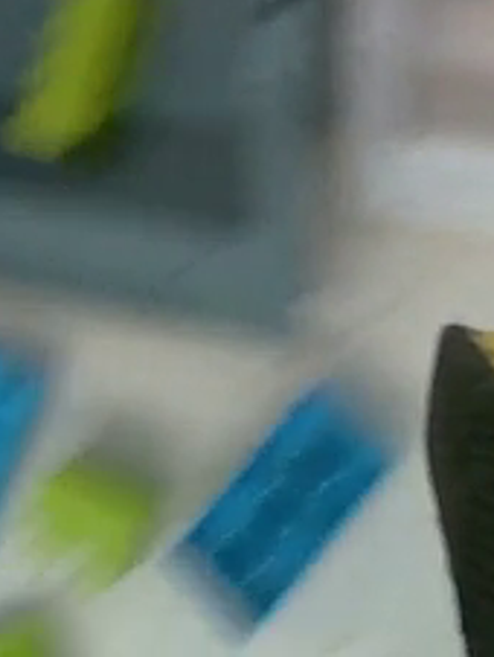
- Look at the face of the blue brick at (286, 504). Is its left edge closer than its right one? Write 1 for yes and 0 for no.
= 0
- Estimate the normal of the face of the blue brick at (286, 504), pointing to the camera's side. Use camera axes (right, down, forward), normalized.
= [-0.20, -0.08, -0.98]
